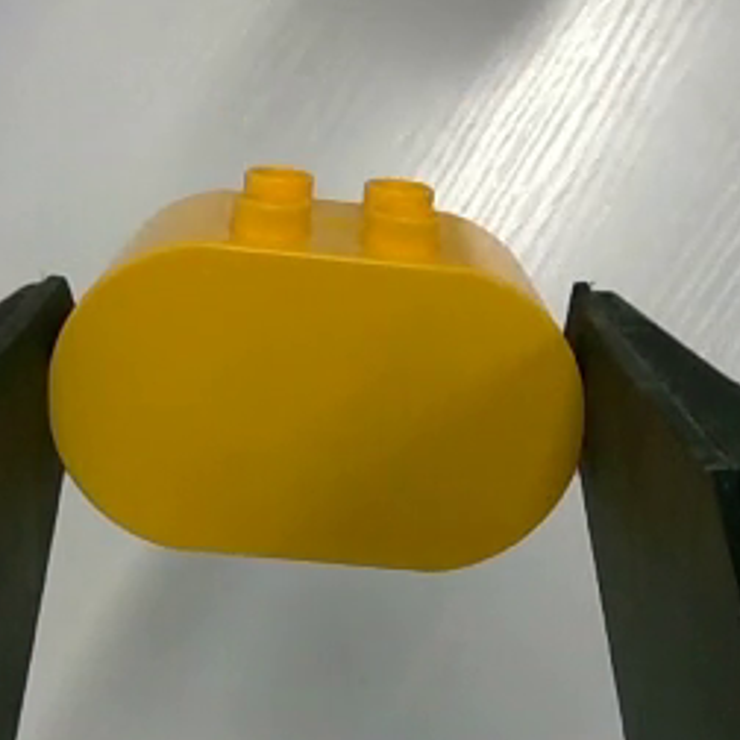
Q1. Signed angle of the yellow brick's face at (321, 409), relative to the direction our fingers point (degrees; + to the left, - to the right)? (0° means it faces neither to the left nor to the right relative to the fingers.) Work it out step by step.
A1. Normal (right, down, forward): (-0.01, 0.34, -0.94)
Fingers: (-0.01, -0.86, 0.51)
Result: 1

